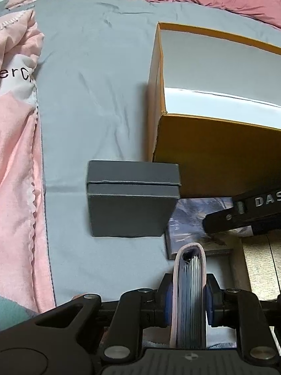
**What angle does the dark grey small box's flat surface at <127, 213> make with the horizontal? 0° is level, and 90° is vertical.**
87°

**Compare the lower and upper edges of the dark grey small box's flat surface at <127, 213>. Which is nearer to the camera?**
upper

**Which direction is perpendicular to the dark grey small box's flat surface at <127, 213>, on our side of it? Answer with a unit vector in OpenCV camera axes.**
(0.03, 0.81, -0.59)

